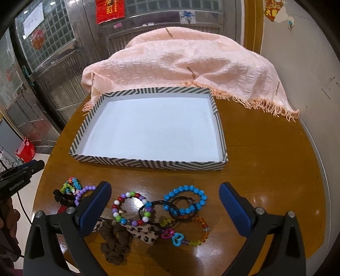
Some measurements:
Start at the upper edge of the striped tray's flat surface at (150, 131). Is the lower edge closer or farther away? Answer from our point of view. closer
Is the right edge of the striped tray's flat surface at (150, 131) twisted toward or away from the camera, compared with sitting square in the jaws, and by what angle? 6 deg toward
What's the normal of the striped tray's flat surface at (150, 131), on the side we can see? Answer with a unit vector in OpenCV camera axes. (-0.07, -0.60, -0.80)
